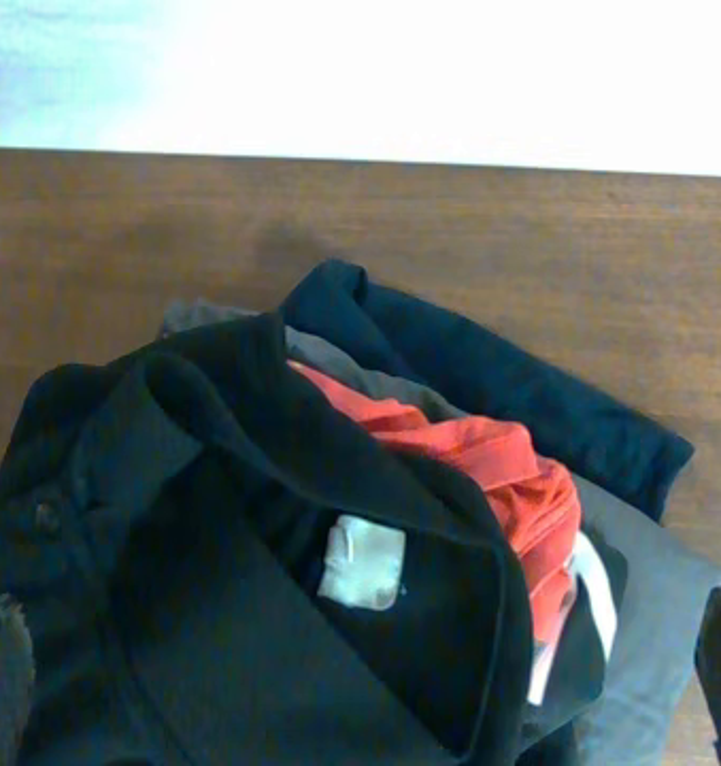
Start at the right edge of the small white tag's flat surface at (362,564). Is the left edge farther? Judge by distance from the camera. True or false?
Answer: false
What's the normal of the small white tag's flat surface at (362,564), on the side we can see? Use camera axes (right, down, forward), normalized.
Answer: [0.15, -0.33, -0.93]
